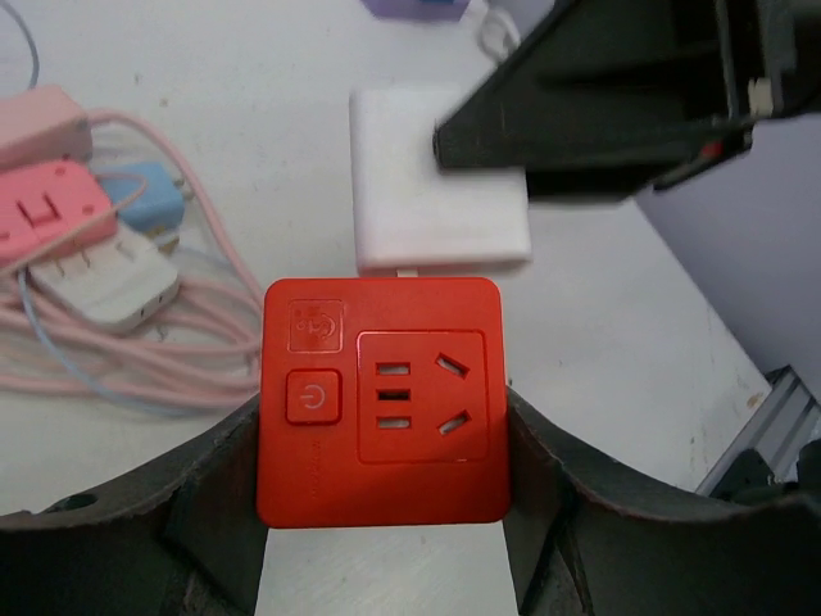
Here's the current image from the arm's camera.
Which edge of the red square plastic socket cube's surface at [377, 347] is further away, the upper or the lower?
Upper
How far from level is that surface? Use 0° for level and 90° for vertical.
27 degrees
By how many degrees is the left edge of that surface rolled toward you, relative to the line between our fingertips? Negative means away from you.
4
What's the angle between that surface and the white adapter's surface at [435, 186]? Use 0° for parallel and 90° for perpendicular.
8 degrees
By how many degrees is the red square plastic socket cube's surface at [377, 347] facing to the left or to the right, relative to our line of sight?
0 degrees
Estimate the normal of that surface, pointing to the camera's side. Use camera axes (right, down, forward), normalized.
[0.07, -0.28, -0.96]
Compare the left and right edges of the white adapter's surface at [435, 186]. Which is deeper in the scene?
Right
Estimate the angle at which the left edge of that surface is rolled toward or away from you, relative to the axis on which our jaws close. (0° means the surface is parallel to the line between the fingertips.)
8 degrees toward
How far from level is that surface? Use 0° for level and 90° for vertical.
28 degrees
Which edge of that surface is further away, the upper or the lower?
Upper
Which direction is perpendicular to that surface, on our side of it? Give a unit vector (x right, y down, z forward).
[0.14, -0.16, -0.98]
